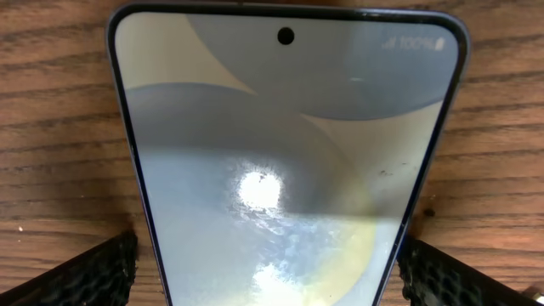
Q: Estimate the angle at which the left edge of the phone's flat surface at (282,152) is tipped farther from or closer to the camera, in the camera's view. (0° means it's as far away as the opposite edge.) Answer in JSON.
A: {"direction": "closer", "degrees": 2}
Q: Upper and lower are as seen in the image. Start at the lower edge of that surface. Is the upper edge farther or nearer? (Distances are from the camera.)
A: Nearer
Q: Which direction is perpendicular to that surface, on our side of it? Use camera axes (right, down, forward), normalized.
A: (0.00, 0.47, -0.88)
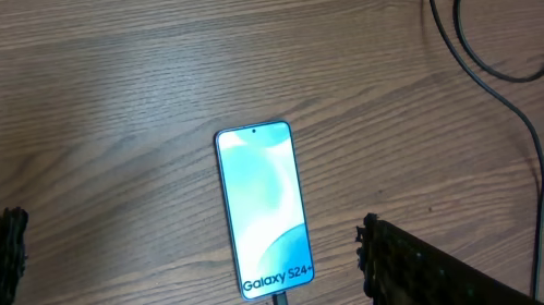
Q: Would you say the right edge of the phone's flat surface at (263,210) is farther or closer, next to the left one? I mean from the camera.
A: Farther
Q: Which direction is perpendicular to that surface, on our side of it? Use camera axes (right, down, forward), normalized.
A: (0.41, 0.07, -0.91)
